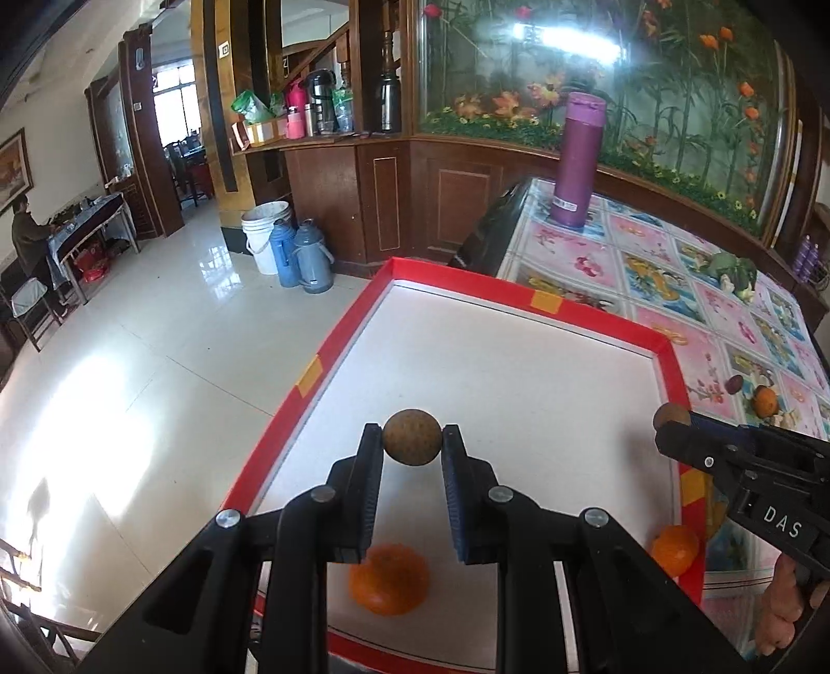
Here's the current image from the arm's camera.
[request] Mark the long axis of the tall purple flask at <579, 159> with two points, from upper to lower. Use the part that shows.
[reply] <587, 94> and <566, 226>
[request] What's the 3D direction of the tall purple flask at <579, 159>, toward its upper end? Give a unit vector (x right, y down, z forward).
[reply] (-0.01, -0.73, -0.68)
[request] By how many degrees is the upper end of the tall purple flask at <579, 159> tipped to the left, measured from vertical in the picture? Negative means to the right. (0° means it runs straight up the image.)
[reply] -9
